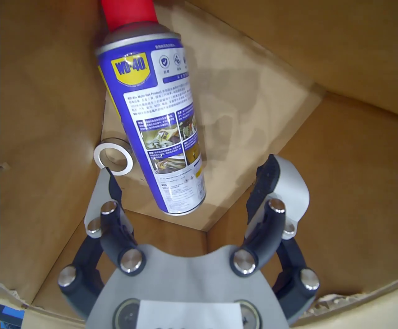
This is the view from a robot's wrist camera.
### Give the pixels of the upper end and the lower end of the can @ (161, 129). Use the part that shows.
(132, 23) and (184, 214)

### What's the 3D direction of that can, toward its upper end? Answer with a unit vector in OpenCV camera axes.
[-0.13, -0.82, -0.56]

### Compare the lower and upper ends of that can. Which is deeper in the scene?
Lower

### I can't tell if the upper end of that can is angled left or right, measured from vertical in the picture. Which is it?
Left

